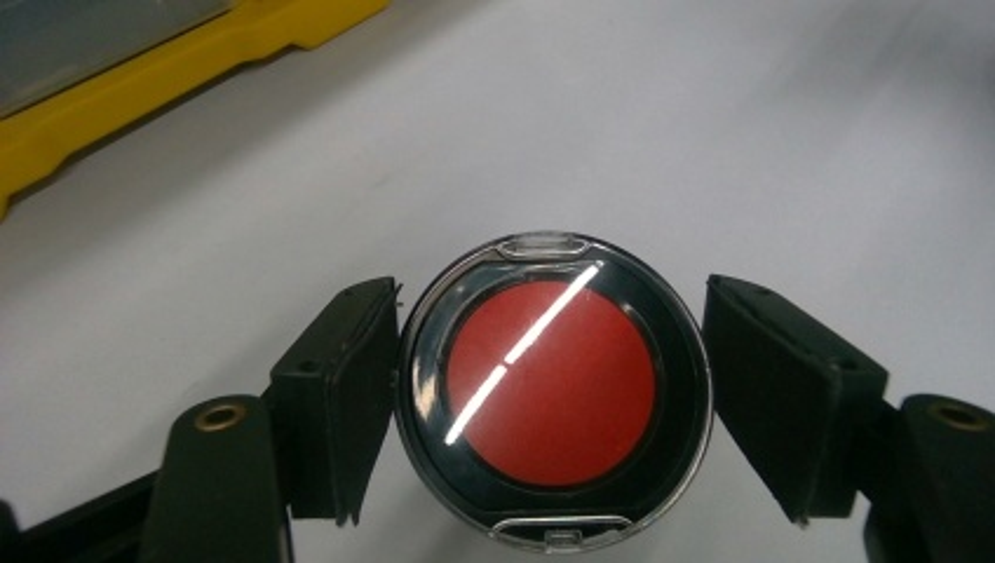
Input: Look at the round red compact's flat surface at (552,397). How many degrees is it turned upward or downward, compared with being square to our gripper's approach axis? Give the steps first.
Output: Normal (right, down, forward): x=-0.01, y=-0.39, z=-0.92
Fingers: x=0.00, y=-0.30, z=0.95
Result: Up by 41 degrees.
